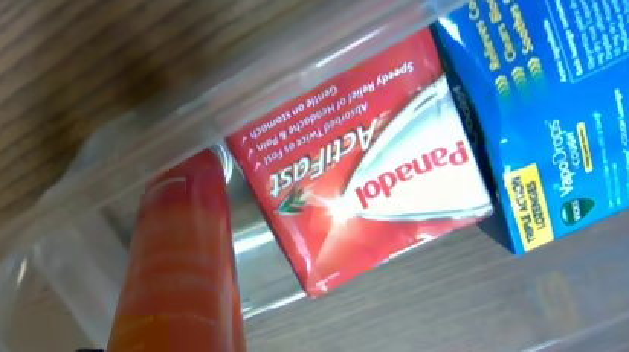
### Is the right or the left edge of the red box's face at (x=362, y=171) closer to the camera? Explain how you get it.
Normal (right, down, forward): (0.29, 0.33, -0.90)
Result: left

